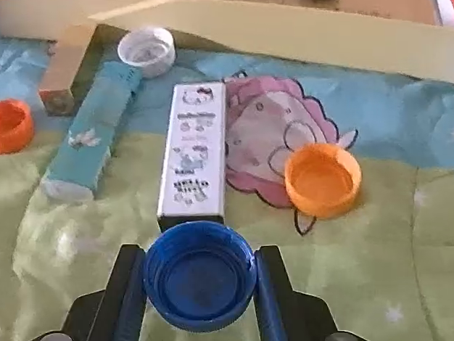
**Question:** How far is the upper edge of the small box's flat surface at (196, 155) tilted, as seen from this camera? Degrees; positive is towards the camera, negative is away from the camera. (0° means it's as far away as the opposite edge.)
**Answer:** -42

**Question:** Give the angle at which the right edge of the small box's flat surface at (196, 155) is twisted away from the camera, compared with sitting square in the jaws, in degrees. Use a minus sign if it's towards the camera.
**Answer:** -6

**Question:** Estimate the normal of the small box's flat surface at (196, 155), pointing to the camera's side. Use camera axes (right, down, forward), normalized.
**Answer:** [-0.07, -0.64, -0.77]

